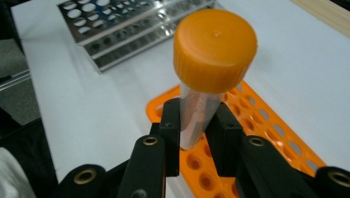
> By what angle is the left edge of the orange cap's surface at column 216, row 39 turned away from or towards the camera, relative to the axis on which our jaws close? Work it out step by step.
Normal (right, down, forward): [-0.06, -0.41, -0.91]
Line between the fingertips: [1.00, 0.01, 0.01]
Result: away from the camera by 4 degrees
